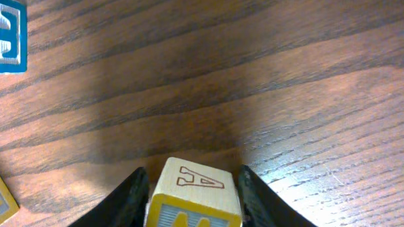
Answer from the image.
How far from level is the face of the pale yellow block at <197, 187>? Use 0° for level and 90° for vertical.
85°
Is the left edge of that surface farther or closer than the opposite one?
Closer
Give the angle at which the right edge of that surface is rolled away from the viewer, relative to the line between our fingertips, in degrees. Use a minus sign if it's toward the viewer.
13
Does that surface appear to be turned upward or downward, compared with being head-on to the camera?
Upward
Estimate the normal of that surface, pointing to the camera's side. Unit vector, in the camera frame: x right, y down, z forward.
x=0.25, y=-0.93, z=-0.27
